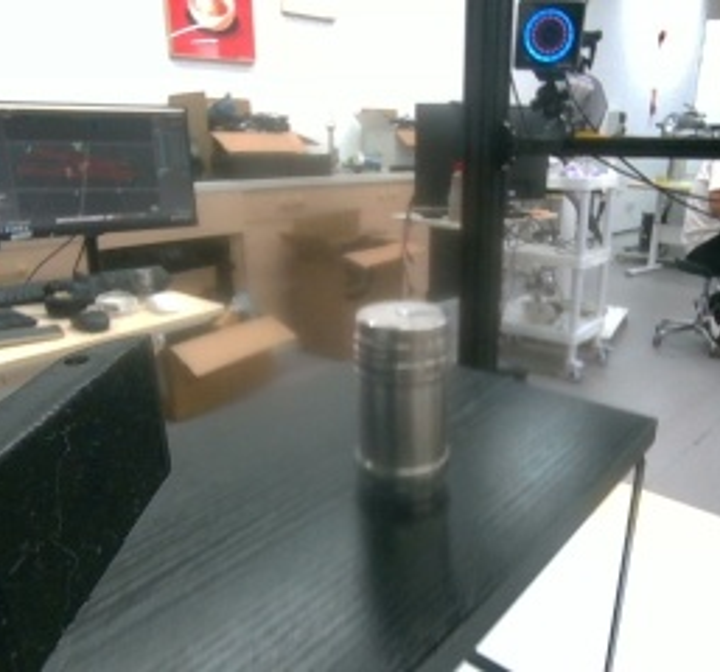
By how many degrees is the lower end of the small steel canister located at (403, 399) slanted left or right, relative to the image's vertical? Right by 5 deg.
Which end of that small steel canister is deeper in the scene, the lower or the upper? The lower end.
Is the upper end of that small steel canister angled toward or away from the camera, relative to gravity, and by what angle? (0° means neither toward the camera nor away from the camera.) 0 deg.
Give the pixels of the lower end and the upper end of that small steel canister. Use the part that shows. (412, 501) and (394, 301)
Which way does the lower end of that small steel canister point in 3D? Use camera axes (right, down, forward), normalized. [0.10, 0.95, 0.30]
